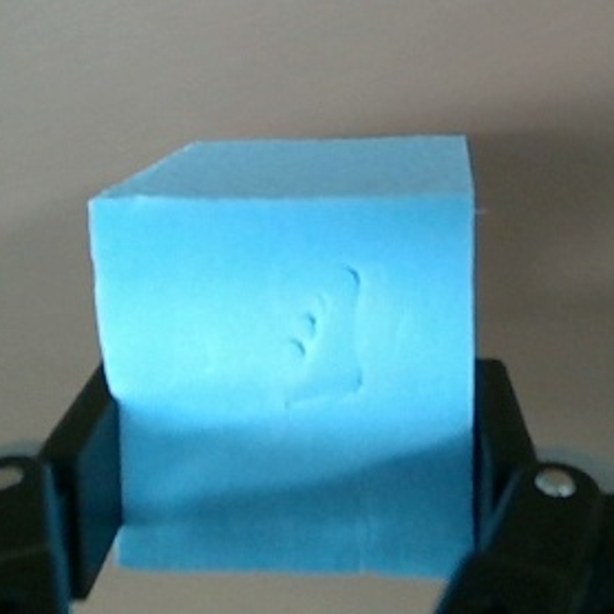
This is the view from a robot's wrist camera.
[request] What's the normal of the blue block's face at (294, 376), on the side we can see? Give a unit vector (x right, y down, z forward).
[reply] (-0.13, 0.33, -0.93)
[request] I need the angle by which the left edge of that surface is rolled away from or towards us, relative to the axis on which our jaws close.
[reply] Away by 4°
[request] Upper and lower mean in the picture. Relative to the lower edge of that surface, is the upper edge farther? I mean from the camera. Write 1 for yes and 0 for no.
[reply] 0
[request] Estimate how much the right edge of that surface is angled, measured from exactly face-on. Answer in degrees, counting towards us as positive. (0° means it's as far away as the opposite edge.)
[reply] 9
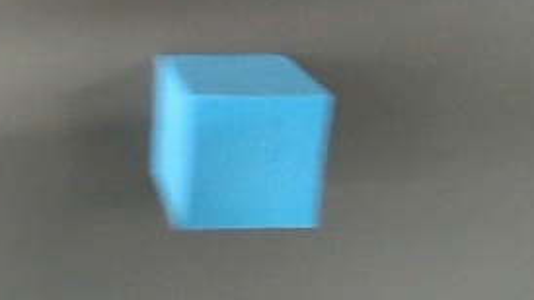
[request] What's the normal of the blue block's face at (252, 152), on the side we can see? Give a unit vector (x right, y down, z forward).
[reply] (0.28, 0.34, -0.90)
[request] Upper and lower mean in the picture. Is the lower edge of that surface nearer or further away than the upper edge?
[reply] Further away
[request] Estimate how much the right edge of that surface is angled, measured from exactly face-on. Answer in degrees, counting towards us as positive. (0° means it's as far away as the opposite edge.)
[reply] -16
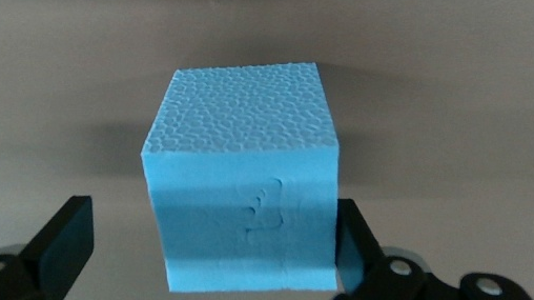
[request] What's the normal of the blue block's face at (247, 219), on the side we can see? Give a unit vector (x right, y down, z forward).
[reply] (0.02, 0.59, -0.81)
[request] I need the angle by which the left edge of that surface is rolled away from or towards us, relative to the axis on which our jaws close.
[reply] Away by 3°
